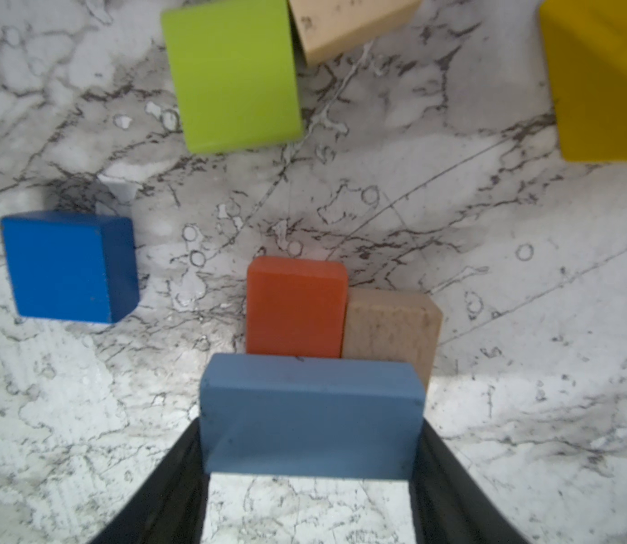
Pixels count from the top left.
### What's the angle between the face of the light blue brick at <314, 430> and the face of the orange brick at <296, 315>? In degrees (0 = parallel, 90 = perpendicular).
1 degree

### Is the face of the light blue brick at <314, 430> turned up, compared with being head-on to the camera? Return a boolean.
false

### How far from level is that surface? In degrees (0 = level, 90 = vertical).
2 degrees

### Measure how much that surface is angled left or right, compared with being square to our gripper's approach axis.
left by 1 degree

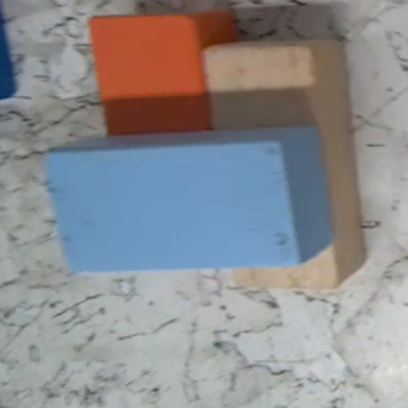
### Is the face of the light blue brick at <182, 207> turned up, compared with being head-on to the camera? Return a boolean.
false

